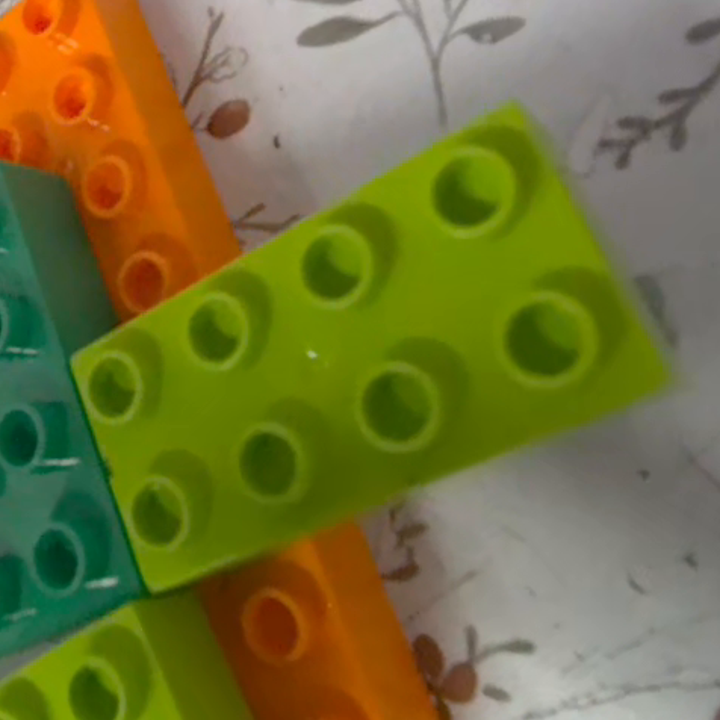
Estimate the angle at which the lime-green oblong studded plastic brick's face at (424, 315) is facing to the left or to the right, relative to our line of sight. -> 20° to the left
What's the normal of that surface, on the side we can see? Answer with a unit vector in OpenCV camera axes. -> (-0.39, -0.09, -0.92)
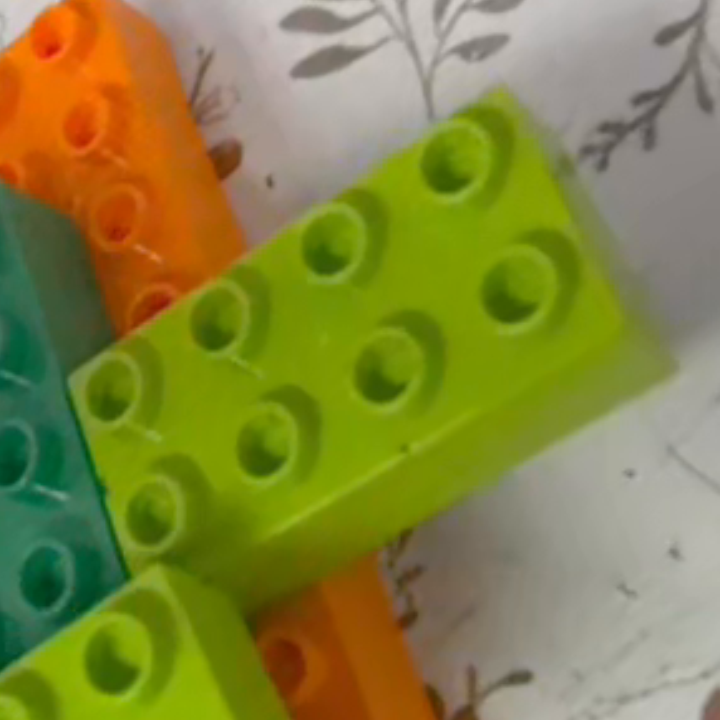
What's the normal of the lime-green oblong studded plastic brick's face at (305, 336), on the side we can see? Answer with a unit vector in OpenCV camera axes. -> (-0.35, -0.22, -0.91)
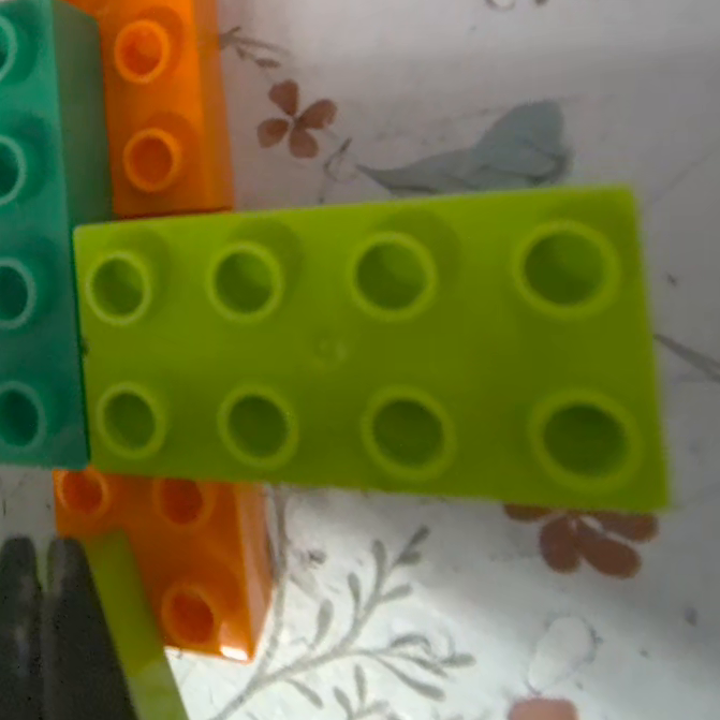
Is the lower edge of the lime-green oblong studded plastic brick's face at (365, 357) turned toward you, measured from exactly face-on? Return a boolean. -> false
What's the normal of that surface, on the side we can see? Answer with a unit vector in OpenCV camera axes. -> (-0.06, 0.23, -0.97)
